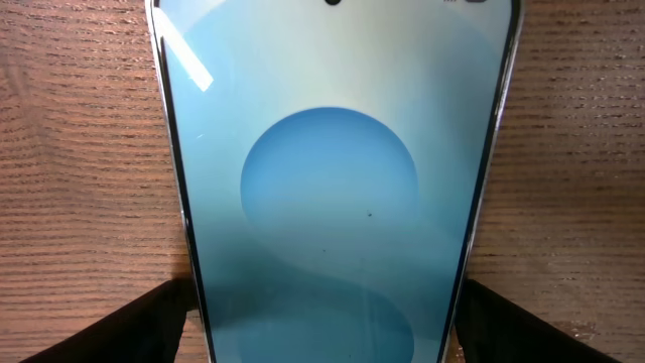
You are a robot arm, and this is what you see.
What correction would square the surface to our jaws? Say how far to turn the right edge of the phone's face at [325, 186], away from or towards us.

0°

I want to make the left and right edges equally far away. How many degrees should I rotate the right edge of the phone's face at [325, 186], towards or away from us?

Turn it 1° towards us

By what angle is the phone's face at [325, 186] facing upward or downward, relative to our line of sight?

22° down

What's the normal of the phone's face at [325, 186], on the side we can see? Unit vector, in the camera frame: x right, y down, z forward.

(0.00, 0.36, -0.93)

